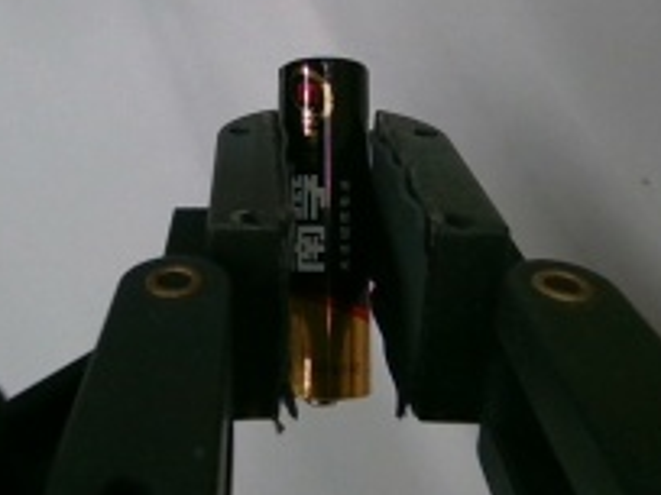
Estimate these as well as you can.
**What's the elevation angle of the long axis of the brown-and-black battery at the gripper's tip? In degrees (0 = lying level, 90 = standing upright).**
7 deg

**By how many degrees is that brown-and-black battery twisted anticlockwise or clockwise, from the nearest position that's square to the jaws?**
Anticlockwise by 1 deg

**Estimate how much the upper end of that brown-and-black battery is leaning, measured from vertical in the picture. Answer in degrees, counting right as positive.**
-2

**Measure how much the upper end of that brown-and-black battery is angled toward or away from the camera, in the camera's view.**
Away by 7 deg

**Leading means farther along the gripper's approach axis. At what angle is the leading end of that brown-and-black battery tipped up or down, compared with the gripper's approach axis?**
Up by 57 deg

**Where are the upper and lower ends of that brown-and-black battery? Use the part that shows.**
<325, 58> and <336, 403>

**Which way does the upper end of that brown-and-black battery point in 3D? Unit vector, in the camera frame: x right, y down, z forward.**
x=-0.02, y=-1.00, z=0.09

